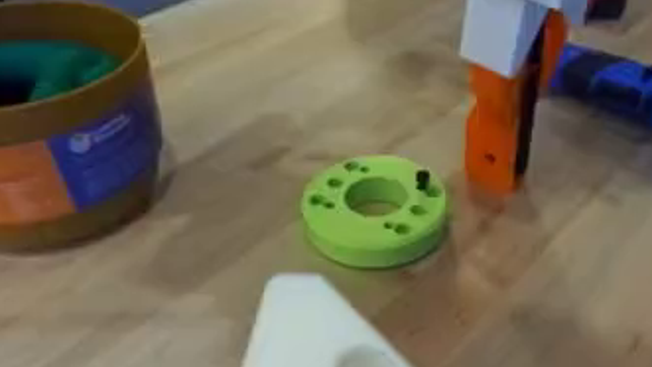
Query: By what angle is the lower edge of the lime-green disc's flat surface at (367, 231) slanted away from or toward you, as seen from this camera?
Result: 48° toward me
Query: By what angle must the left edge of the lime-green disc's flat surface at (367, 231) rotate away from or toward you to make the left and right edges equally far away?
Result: turn it 4° toward me
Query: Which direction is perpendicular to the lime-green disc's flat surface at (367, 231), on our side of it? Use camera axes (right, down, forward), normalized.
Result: x=-0.08, y=-0.79, z=-0.61
